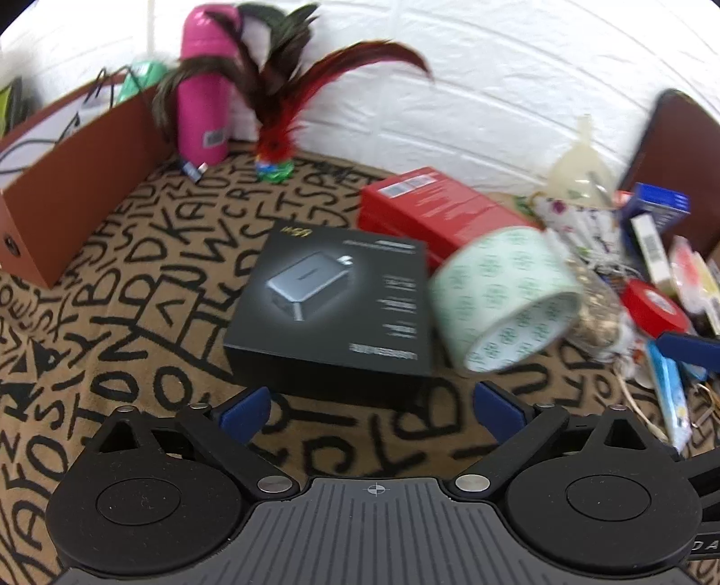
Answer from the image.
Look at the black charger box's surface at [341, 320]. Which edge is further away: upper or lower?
Upper.
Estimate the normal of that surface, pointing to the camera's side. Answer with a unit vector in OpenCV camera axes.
x=0.11, y=-0.65, z=-0.75
